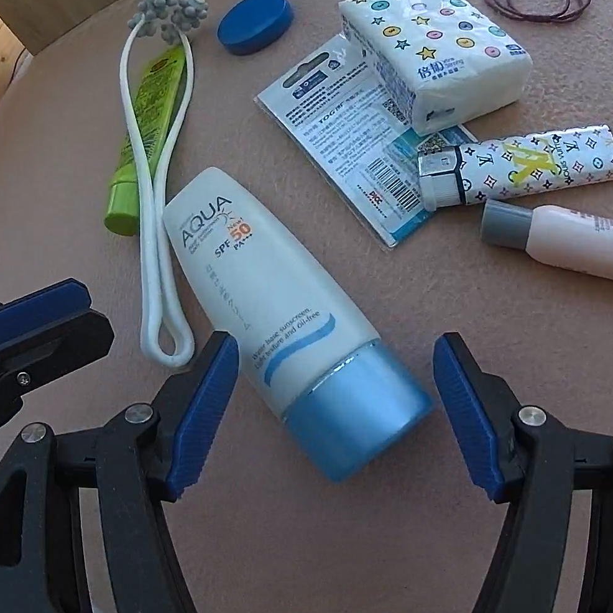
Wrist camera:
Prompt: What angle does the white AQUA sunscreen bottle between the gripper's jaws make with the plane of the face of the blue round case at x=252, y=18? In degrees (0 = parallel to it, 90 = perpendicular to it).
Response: 4 degrees

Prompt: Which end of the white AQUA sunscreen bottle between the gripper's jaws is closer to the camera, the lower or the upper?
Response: lower

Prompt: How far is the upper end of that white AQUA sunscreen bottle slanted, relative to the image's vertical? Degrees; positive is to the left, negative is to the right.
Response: 36

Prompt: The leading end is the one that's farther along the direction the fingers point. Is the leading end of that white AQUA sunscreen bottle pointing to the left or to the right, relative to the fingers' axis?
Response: left

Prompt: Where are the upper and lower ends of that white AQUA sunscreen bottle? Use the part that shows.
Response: x=190, y=179 and x=388, y=448

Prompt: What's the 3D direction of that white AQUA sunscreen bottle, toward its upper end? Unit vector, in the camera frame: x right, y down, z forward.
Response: [-0.56, -0.73, 0.39]

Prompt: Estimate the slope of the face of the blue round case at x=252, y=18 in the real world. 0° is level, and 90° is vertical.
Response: 2 degrees

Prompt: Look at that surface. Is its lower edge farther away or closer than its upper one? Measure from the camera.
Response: closer

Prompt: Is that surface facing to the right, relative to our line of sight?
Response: no

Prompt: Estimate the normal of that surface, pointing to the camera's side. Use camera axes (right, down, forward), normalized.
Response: [-0.40, -0.10, -0.91]

